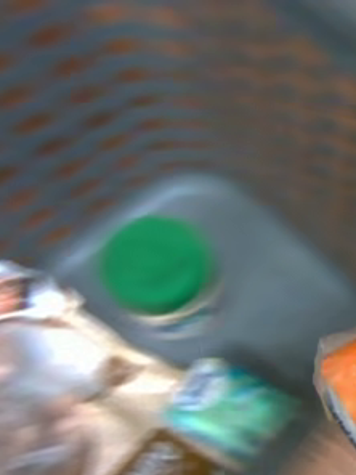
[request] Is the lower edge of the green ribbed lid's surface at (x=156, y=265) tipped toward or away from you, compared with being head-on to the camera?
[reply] Toward
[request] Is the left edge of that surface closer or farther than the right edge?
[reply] Farther
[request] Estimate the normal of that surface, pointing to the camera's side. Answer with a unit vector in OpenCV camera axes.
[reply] x=-0.26, y=-0.41, z=-0.87
